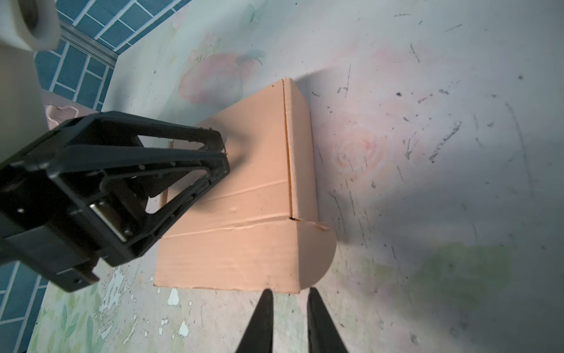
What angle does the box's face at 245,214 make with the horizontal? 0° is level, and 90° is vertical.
2°

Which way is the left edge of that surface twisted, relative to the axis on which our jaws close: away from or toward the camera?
Away

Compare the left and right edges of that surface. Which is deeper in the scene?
Left

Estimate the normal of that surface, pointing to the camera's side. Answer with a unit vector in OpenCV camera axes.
(-0.51, -0.24, -0.83)

